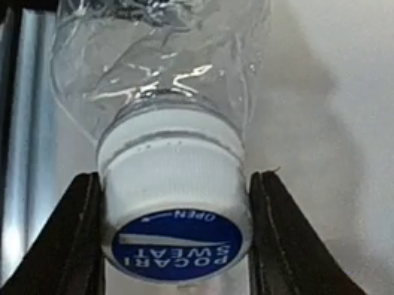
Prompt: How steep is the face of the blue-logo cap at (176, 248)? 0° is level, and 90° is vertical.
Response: 54°

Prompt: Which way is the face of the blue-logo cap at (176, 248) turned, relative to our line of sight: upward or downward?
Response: Down

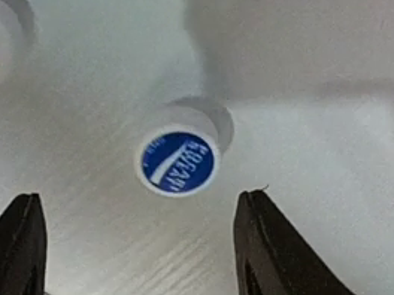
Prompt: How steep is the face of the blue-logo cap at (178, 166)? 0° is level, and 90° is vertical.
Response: 4°

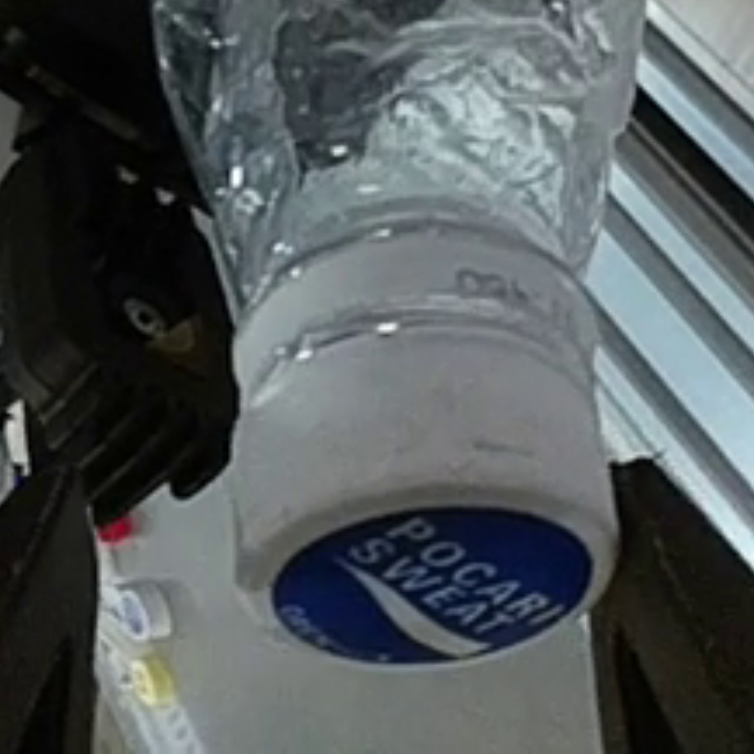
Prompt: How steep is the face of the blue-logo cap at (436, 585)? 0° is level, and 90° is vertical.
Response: 59°

